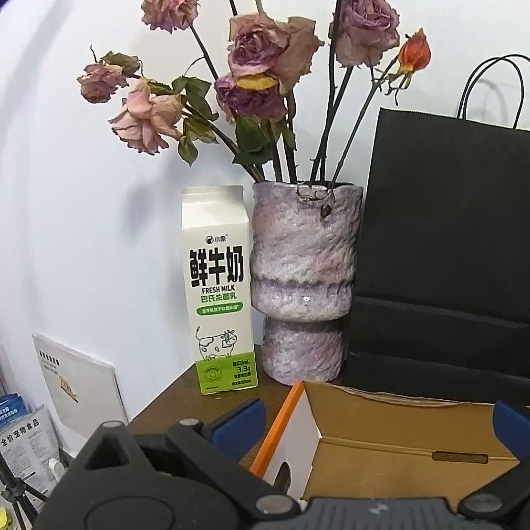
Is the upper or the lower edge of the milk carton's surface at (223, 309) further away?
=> Lower
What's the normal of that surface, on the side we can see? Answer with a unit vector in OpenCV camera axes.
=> [0.22, 0.23, -0.95]
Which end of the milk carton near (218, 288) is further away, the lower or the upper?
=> Lower
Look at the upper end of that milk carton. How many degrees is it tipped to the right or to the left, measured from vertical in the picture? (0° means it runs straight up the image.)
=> Left by 6°
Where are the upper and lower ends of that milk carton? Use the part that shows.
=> (212, 185) and (233, 390)
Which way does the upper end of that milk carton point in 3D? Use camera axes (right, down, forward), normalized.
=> [-0.06, -0.98, -0.21]
